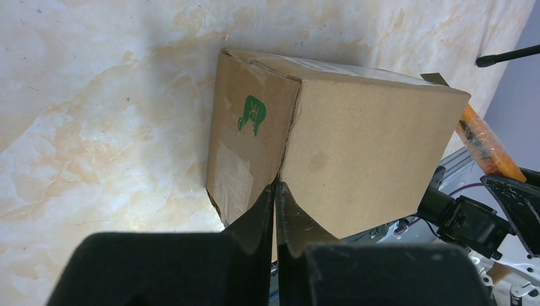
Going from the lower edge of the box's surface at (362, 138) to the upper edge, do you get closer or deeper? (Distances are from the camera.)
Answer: Closer
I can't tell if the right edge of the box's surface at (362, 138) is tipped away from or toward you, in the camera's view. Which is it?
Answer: Away
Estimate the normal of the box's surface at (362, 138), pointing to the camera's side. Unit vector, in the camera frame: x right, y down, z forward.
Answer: (0.51, 0.41, -0.75)
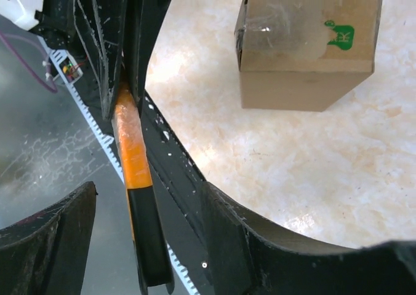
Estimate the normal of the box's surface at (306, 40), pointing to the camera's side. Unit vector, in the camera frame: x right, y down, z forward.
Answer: (-0.15, -0.01, -0.99)
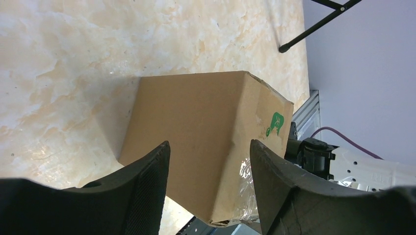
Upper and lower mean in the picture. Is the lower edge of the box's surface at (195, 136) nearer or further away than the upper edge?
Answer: Nearer
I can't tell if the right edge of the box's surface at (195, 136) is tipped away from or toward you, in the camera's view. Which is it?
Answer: Toward
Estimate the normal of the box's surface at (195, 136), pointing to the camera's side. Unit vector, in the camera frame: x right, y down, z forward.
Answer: (-0.71, -0.22, -0.67)
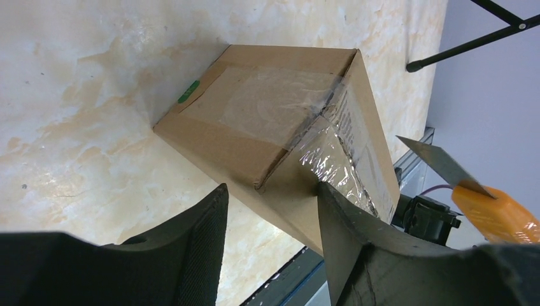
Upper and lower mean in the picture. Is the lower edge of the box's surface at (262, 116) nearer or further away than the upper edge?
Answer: Nearer
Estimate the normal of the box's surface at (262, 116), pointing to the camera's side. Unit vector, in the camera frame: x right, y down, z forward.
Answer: (-0.43, -0.58, -0.69)
